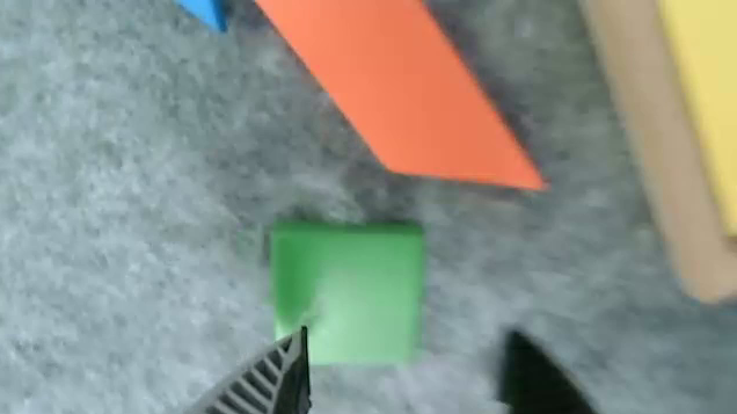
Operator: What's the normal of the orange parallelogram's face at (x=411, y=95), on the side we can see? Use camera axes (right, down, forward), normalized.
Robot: [0.00, 0.26, -0.96]
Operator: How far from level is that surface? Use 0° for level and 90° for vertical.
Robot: 1°
